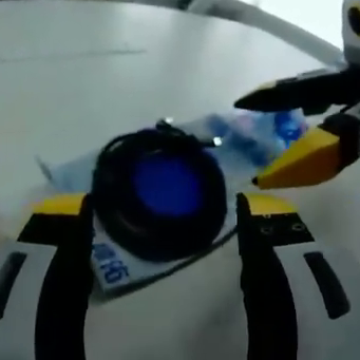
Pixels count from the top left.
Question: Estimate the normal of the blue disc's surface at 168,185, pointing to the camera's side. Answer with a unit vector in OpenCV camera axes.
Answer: [0.30, -0.63, -0.72]

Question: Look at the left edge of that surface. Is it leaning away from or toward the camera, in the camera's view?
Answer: toward

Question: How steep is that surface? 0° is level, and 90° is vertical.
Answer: 1°

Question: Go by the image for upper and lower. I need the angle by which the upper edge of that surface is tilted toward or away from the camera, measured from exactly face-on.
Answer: away by 39°

